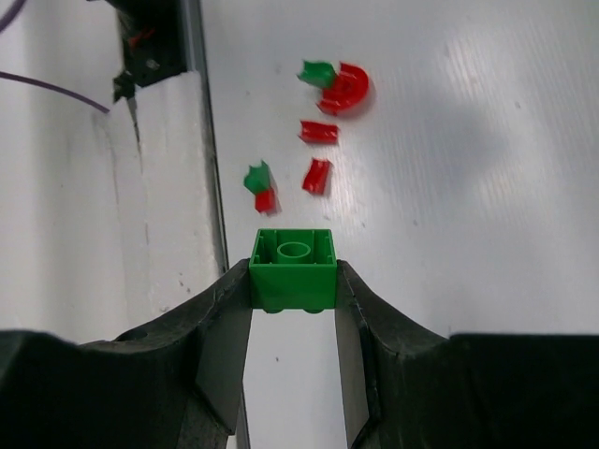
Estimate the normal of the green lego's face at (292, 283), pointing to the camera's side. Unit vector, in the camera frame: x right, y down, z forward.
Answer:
x=-0.03, y=0.44, z=-0.90
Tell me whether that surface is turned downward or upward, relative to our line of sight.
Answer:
down
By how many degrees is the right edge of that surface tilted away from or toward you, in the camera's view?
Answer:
toward by 3°
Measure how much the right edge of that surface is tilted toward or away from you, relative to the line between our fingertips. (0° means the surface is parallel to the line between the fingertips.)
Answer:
0°
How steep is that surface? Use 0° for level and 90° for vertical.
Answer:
38°
